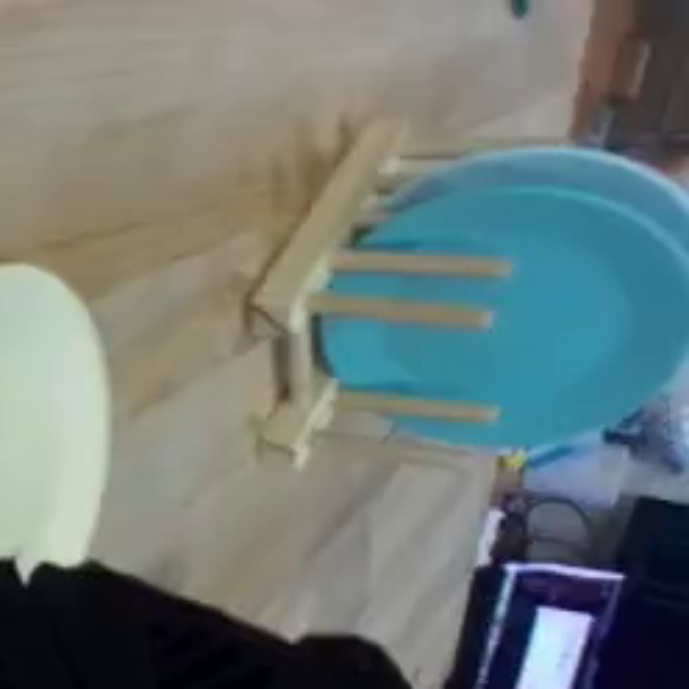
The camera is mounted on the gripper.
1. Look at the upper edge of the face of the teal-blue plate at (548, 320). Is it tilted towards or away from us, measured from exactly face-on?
towards
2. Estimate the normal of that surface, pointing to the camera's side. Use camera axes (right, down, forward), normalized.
(-0.13, 0.54, -0.83)
